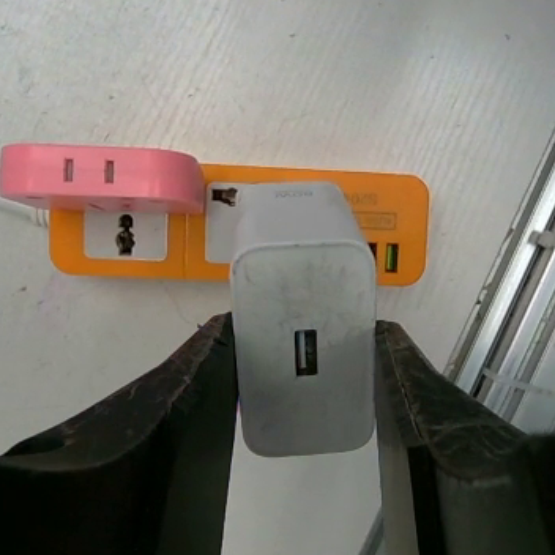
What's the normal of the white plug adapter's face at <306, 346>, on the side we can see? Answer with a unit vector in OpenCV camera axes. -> [0.01, 0.31, -0.95]
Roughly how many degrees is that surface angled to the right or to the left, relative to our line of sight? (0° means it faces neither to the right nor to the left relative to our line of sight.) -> To the right by 4°
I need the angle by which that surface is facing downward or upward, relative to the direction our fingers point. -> Upward by 33°
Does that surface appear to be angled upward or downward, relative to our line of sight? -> Downward
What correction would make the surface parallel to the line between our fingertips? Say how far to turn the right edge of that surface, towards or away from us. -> Turn it towards us by 6°
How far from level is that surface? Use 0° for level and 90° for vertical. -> 11°
